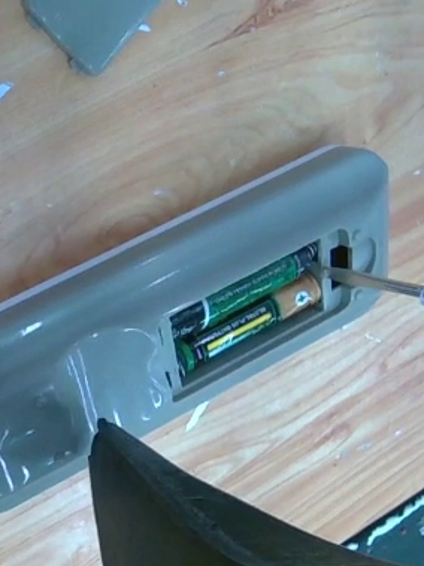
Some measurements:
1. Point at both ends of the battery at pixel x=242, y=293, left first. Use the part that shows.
x=171, y=332 and x=319, y=251
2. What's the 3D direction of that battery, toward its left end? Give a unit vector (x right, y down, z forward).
x=-0.75, y=0.42, z=-0.51
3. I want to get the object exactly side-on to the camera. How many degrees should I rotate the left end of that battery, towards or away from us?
turn it 32 degrees away from us
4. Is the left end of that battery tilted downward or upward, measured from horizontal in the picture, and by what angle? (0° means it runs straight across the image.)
29 degrees down
